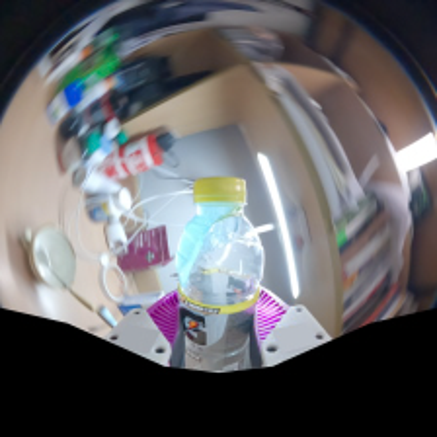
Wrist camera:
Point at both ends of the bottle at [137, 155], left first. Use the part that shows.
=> [102, 175] and [174, 138]
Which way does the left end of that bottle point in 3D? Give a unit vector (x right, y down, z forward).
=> (-0.85, 0.47, -0.23)
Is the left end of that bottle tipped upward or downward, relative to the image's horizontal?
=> down
